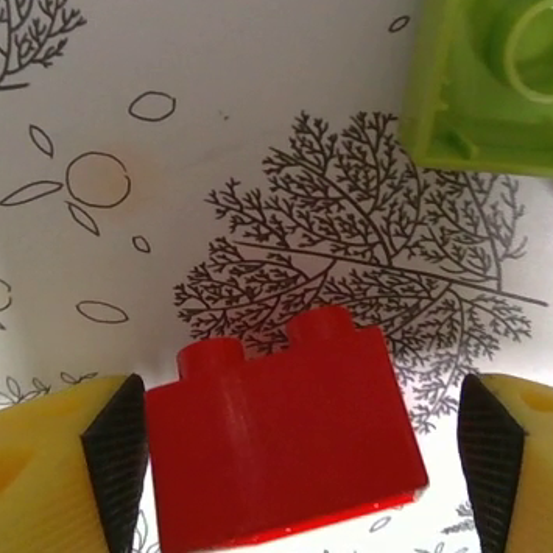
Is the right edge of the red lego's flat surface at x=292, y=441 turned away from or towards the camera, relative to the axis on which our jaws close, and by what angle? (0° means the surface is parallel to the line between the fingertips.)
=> 3 deg towards the camera.
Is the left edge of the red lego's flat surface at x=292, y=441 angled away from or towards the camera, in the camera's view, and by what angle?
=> 4 deg away from the camera.
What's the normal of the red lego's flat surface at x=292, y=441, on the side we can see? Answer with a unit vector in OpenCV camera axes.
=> (-0.10, -0.35, -0.93)
